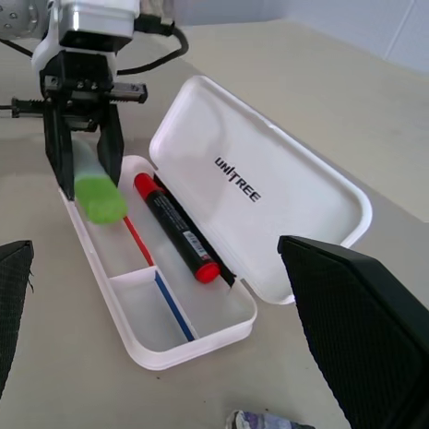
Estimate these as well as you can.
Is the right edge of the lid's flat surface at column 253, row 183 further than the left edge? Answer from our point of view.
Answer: no
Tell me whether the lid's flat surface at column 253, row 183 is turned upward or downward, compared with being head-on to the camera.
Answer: upward
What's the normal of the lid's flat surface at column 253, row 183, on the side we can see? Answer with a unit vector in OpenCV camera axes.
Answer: x=-0.63, y=-0.12, z=-0.76
